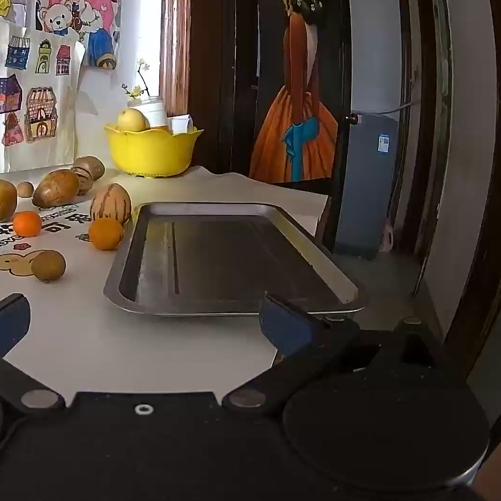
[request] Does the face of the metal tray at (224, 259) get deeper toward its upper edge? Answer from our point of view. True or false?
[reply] True
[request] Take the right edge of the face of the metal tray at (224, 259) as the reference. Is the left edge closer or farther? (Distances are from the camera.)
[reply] Closer
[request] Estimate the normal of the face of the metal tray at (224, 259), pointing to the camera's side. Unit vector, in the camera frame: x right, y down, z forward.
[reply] (0.09, -0.93, -0.36)
